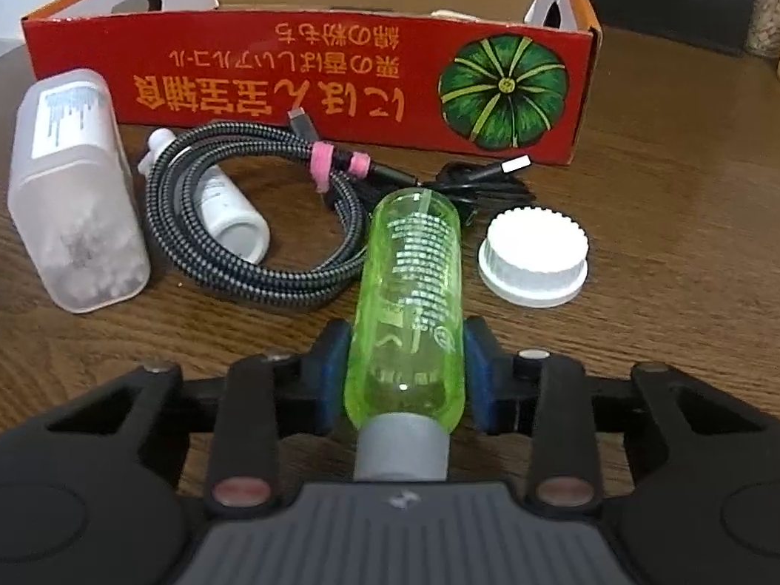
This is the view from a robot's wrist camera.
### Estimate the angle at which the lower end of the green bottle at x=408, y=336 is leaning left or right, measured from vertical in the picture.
5° left

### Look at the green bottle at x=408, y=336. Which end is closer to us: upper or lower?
lower

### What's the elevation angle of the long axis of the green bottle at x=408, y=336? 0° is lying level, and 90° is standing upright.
0°

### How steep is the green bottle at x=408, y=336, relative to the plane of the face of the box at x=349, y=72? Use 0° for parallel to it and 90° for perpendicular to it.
83°

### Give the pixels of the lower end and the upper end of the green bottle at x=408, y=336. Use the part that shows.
x=396, y=482 and x=419, y=188

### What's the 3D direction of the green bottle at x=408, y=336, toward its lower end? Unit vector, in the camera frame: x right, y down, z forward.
x=-0.08, y=0.71, z=-0.70

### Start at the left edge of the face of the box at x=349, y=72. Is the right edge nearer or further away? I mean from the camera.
nearer

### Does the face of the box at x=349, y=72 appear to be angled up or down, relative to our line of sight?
down

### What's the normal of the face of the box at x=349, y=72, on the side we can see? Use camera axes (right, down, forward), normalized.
x=-0.19, y=0.73, z=-0.66

